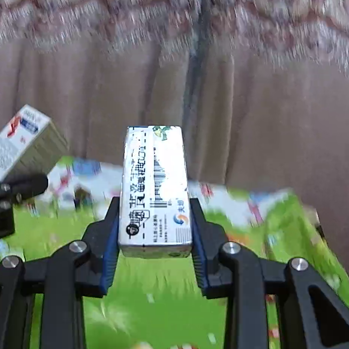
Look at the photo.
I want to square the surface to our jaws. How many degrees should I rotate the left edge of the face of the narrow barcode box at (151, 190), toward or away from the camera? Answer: 0 degrees
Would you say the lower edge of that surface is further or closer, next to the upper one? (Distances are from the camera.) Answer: closer
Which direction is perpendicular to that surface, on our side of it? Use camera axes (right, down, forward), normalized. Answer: x=0.07, y=-0.54, z=-0.84
